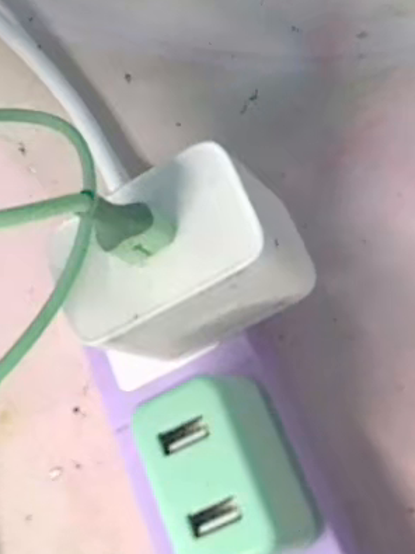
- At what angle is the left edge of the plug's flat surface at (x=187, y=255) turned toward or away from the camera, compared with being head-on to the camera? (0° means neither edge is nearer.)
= 19° away from the camera
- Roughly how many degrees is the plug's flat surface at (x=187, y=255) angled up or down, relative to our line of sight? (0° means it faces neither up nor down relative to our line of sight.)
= 6° up
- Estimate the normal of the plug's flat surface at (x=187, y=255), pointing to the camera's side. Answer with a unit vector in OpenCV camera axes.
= (-0.31, -0.09, -0.95)
